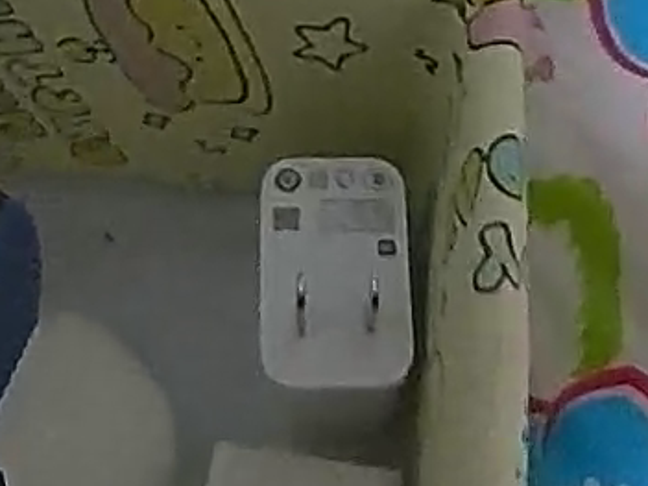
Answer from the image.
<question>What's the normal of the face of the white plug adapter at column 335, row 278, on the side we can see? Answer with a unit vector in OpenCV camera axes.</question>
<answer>x=-0.03, y=-0.36, z=-0.93</answer>
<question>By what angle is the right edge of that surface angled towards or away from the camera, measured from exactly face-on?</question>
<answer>1 deg towards the camera</answer>
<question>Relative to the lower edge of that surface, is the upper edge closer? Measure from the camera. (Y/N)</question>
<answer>N</answer>
